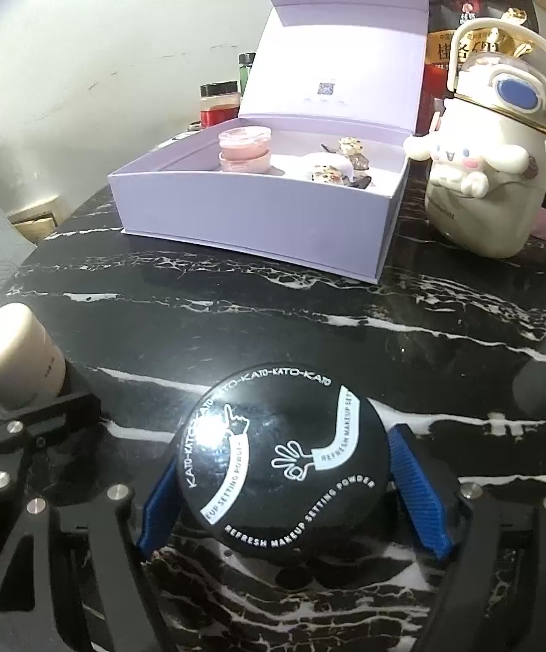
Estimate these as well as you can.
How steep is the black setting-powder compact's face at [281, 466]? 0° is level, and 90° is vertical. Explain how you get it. Normal (right, down, forward): x=-0.05, y=-0.66, z=-0.75
Up: x=-0.06, y=-0.67, z=-0.74
Result: 1°
